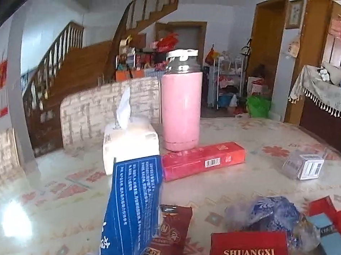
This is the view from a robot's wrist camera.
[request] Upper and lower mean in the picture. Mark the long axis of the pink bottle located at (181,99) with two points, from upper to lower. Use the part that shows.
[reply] (182,49) and (184,150)
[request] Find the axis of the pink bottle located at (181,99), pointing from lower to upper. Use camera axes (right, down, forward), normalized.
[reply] x=-0.10, y=-0.97, z=-0.22
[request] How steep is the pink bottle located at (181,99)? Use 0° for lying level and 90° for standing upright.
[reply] 86°.
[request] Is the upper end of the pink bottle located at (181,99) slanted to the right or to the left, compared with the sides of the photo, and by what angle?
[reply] 1° left.
